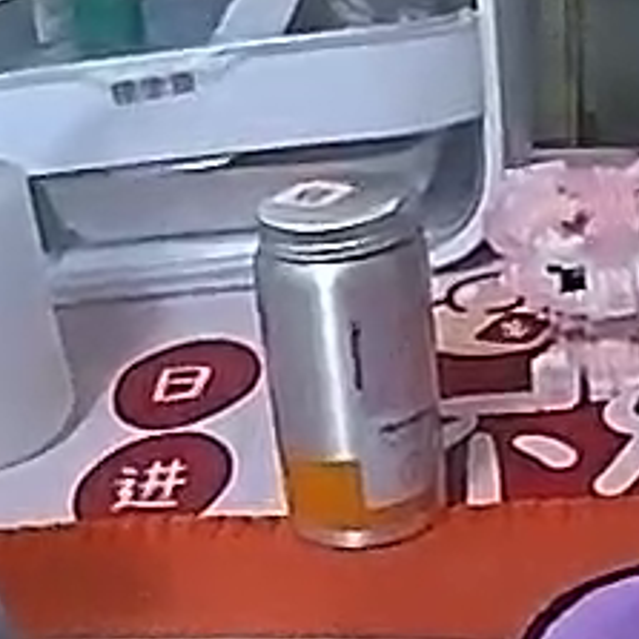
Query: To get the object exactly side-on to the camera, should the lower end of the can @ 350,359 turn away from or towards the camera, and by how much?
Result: Turn it towards the camera by 23°
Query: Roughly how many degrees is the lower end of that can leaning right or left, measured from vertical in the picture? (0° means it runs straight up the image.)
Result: Right by 6°
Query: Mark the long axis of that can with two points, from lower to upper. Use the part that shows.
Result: 370,546 and 333,173
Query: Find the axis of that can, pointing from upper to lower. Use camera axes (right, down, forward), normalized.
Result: x=0.11, y=0.92, z=0.36
